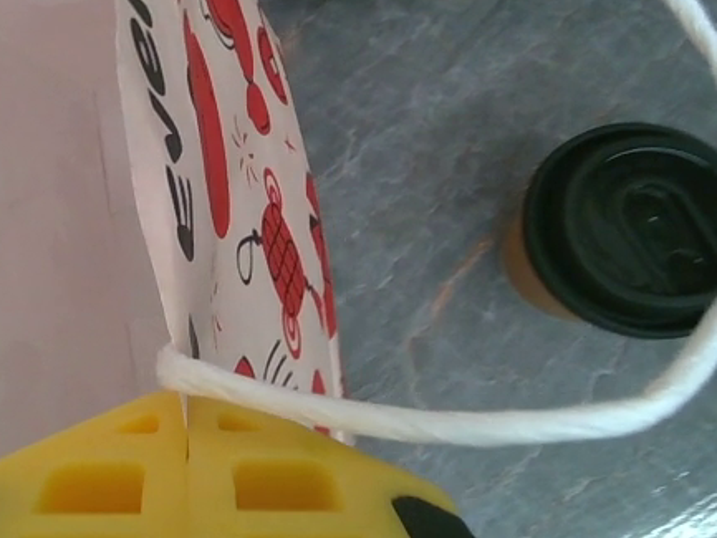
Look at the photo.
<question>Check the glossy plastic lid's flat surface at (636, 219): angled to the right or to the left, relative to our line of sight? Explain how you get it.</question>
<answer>Normal (right, down, forward): (0.16, -0.18, -0.97)
Result: to the right</answer>
